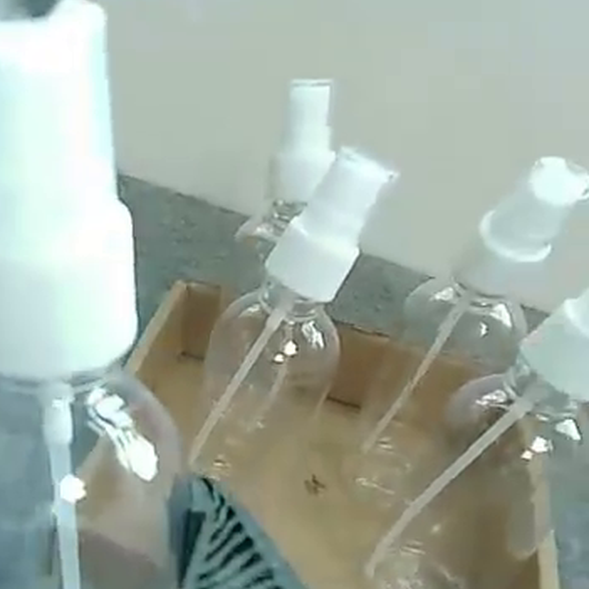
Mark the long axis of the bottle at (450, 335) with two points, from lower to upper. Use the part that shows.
(344, 489) and (568, 162)
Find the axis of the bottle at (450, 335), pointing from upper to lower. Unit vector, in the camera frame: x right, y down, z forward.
(-0.27, 0.69, 0.68)
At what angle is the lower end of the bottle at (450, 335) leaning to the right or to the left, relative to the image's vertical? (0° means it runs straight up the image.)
Left by 34°.
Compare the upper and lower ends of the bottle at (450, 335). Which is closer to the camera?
Upper.
